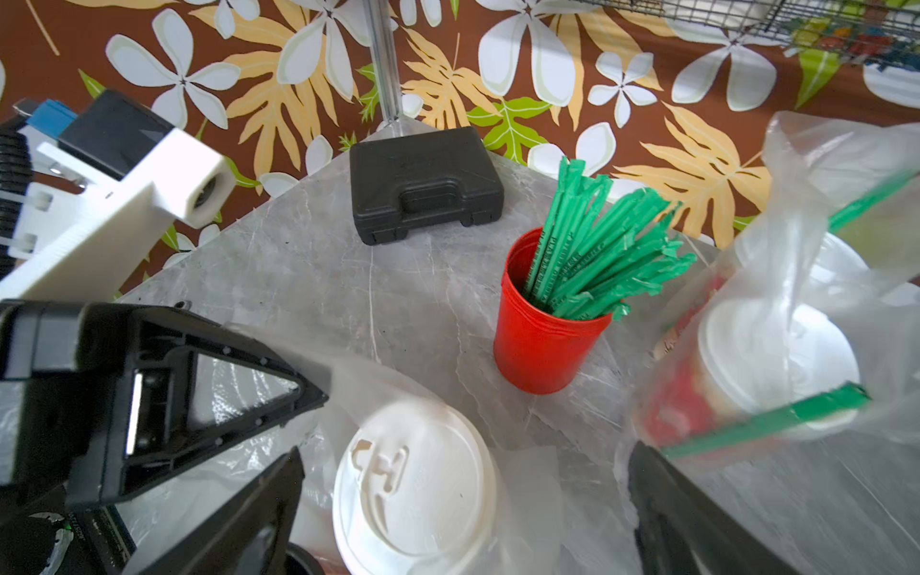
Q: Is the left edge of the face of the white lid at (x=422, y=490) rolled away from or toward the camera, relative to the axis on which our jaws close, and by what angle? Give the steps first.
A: Normal (right, down, forward): (0.11, -0.55, -0.83)
Line between the fingertips: (1.00, 0.01, 0.00)
Result: Toward by 6 deg
